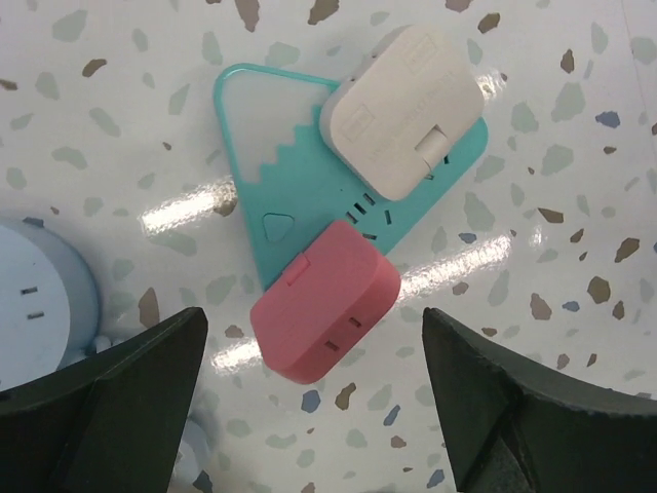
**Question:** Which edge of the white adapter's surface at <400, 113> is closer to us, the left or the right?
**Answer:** The left edge

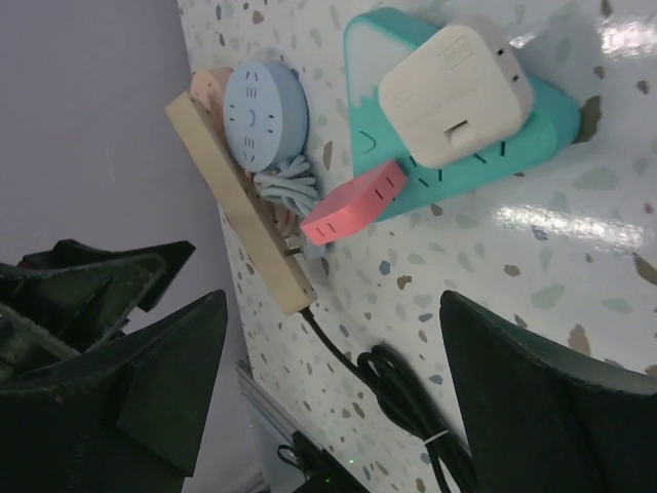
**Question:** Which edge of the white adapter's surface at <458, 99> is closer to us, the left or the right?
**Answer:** The right edge

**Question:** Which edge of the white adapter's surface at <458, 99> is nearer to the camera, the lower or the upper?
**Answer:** The upper edge

